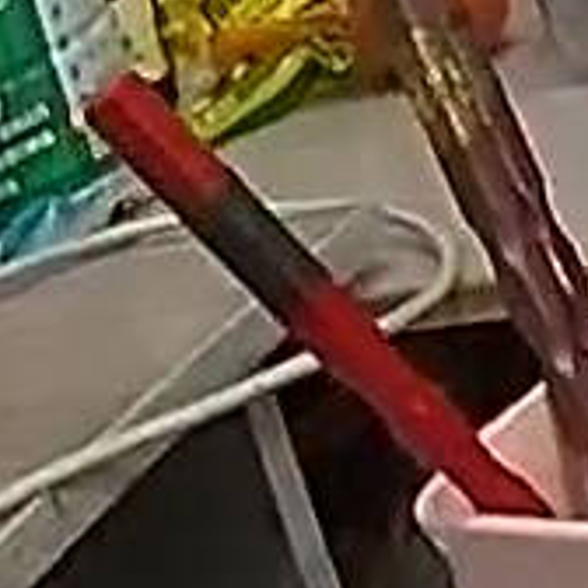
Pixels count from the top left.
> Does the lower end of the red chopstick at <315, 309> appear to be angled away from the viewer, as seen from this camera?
Yes.
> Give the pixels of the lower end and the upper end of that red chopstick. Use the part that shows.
<531, 532> and <103, 85>
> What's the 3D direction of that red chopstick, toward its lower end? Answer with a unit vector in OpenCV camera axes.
[0.67, 0.68, 0.31]
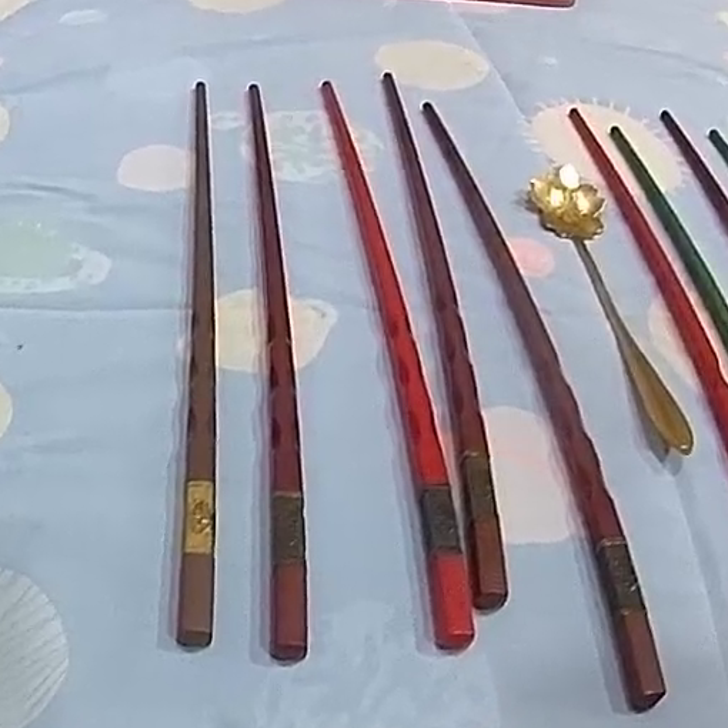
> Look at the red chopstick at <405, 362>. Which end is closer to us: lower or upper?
Lower.
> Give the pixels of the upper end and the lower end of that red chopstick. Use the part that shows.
<324, 82> and <457, 649>
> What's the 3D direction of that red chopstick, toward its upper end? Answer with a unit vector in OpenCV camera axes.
[-0.13, -0.70, 0.70]
